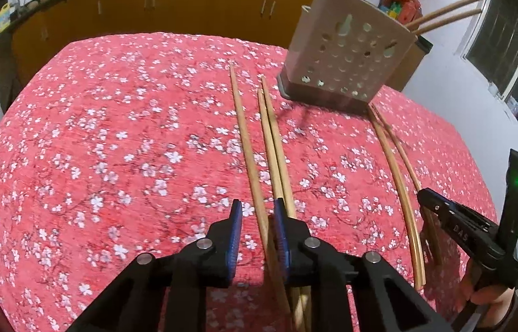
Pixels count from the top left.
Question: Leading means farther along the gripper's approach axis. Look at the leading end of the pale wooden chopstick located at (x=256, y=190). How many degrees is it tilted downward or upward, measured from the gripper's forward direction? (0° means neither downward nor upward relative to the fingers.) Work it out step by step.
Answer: Ends: upper (x=230, y=63); lower (x=284, y=315)
Axis, lower to upper (right, down, forward): (-0.20, -0.84, 0.50)
Fingers: (-0.01, -0.32, 0.95)
Result: 41° up

